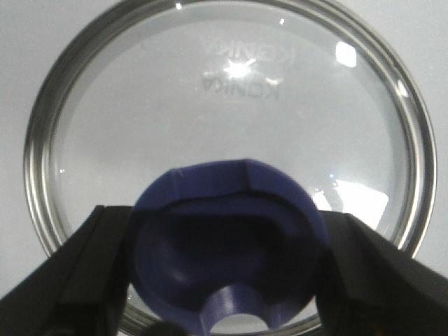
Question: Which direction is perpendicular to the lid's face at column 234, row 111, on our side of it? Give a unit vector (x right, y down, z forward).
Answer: x=-0.02, y=0.28, z=-0.96

